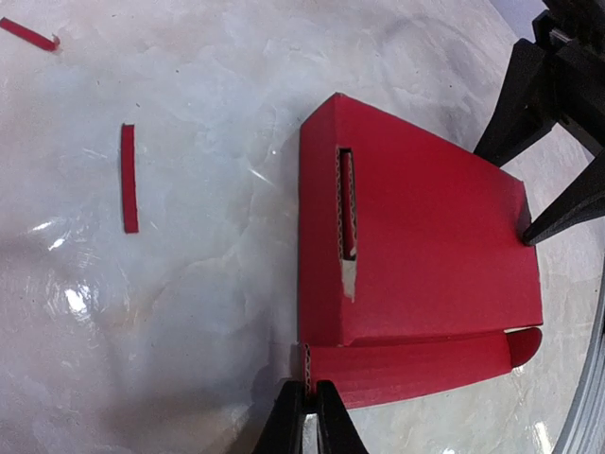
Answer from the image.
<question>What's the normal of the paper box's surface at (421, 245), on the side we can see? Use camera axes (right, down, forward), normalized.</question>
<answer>[0.42, -0.25, -0.87]</answer>
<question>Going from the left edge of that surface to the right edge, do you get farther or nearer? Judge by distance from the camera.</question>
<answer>farther</answer>
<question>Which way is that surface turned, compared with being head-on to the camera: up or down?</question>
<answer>up</answer>
